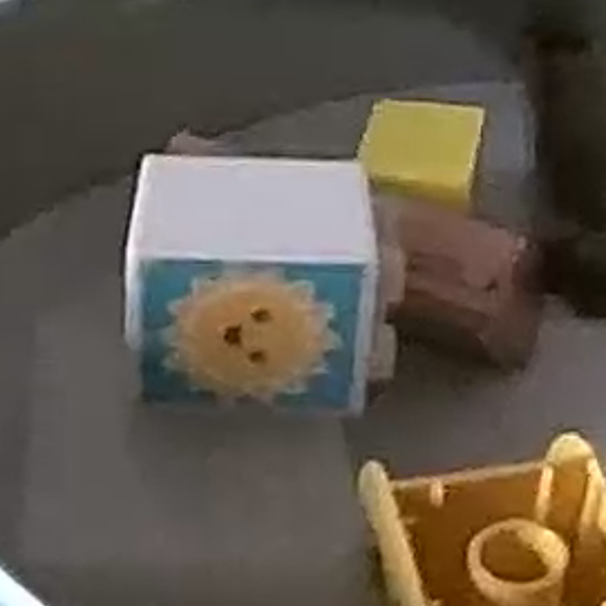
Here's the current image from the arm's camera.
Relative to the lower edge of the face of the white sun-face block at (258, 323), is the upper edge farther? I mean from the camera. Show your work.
Normal (right, down, forward): [0.01, 0.62, -0.79]
Result: No
